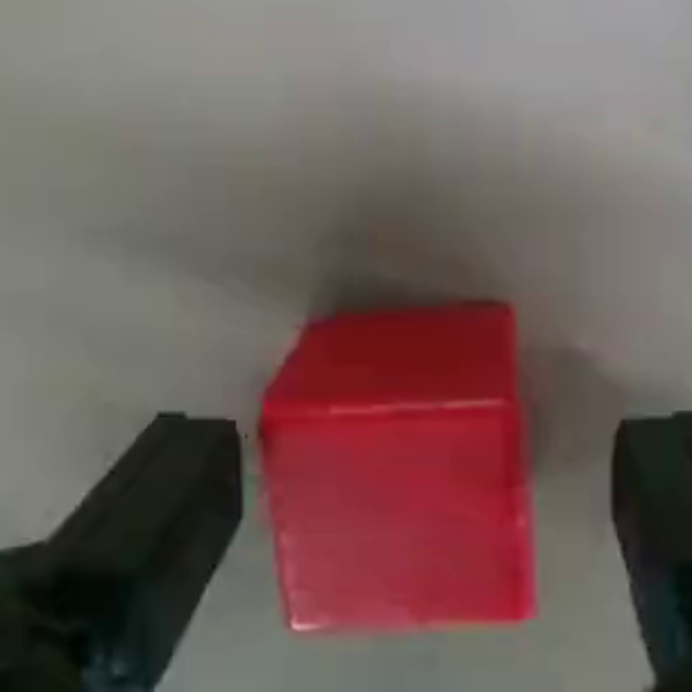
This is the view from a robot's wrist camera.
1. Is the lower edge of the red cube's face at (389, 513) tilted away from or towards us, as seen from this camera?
away
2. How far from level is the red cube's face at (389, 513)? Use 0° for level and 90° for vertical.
1°
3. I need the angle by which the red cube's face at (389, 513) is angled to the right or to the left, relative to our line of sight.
8° left
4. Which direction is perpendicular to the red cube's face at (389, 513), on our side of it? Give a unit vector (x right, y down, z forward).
x=-0.16, y=0.39, z=-0.90
